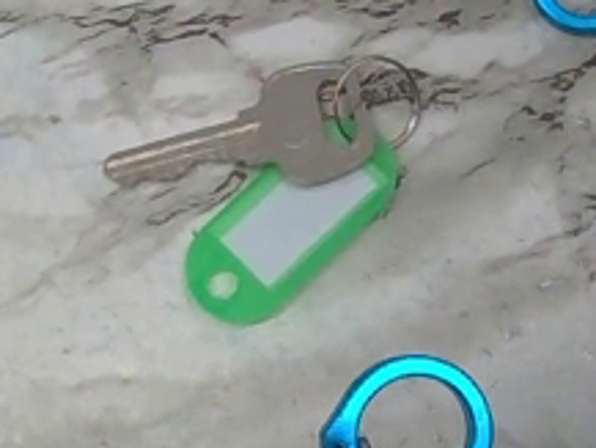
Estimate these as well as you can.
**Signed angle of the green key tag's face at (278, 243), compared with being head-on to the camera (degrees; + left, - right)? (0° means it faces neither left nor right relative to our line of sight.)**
7

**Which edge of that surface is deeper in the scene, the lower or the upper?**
Upper.

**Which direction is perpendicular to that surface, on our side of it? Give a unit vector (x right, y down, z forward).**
[-0.10, -0.24, -0.97]

